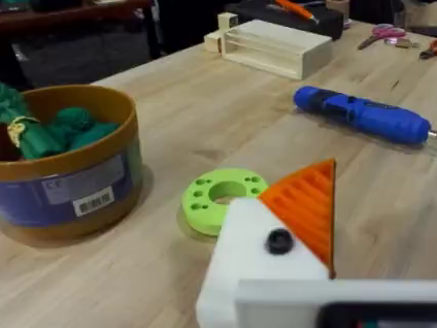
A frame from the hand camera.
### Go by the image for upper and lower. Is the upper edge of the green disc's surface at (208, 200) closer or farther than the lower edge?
Farther.

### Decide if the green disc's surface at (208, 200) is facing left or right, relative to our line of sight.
Left.

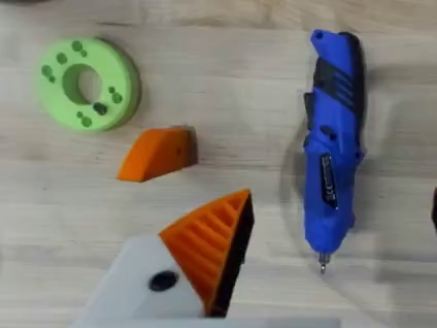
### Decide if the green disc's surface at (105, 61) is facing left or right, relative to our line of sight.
Left.

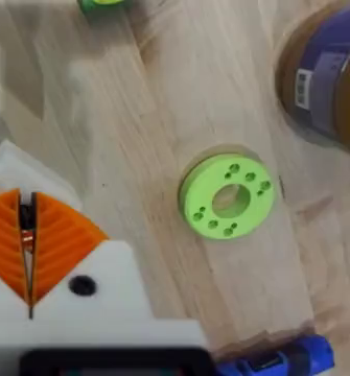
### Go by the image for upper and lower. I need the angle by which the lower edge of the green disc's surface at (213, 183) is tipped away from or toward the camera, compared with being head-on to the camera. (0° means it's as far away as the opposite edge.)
Away from the camera by 23 degrees.

